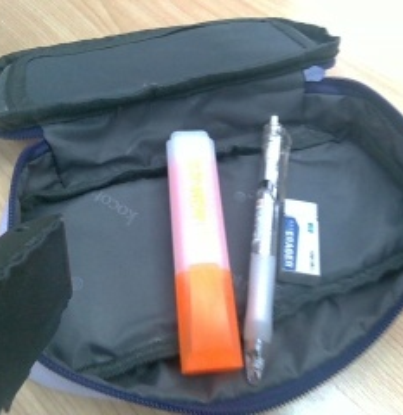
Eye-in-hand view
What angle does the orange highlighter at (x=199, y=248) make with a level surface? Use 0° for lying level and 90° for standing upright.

2°

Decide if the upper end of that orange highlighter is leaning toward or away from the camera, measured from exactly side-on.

Away

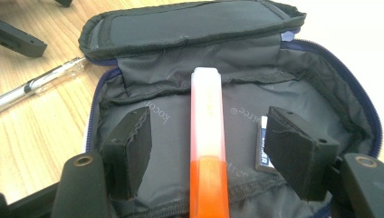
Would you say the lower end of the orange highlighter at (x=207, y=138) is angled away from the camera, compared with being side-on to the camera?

No

